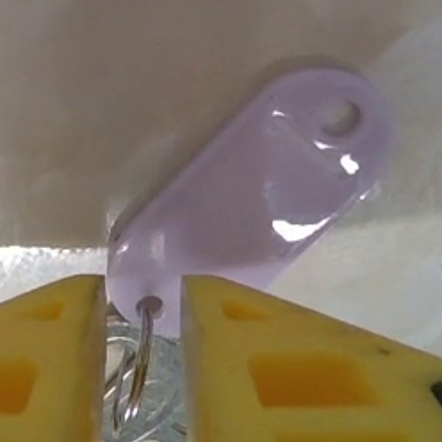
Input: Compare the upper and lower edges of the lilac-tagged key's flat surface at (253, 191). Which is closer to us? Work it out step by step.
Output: Normal (right, down, forward): x=0.14, y=0.53, z=-0.84
Result: the upper edge
